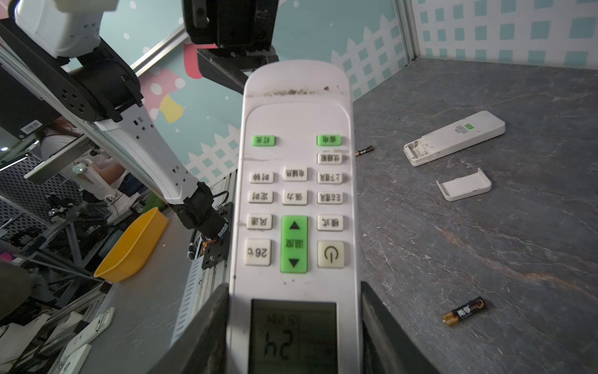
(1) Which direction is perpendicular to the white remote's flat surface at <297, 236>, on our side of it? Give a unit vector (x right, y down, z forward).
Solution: (-0.04, -0.18, -0.98)
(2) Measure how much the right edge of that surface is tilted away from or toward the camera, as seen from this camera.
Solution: Toward by 3 degrees
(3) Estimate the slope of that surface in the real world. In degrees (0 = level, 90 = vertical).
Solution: 46 degrees
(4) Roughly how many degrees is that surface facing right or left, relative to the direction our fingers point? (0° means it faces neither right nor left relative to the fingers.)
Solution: Left by 5 degrees
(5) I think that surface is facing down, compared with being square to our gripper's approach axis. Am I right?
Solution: No
